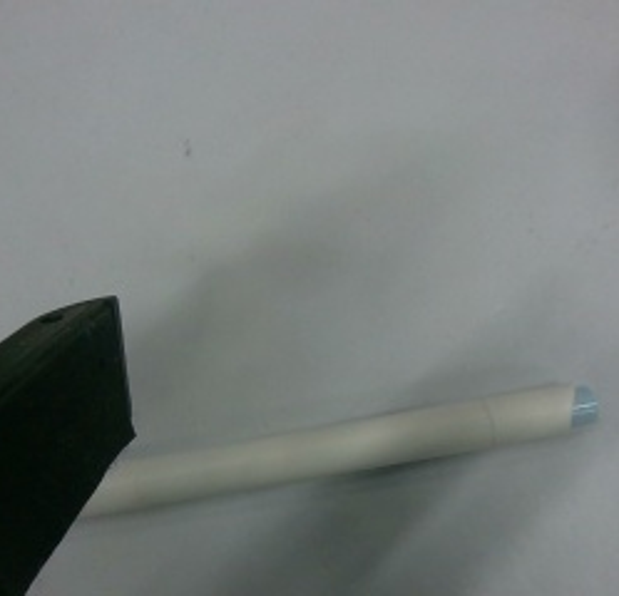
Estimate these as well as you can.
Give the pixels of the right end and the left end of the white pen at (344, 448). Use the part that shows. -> (597, 402) and (82, 493)
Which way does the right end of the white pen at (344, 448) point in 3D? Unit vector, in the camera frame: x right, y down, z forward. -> x=0.98, y=-0.18, z=-0.07
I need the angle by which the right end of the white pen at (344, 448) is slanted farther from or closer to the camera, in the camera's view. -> closer by 3°
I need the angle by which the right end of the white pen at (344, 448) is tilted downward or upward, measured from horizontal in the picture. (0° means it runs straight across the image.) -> up by 10°
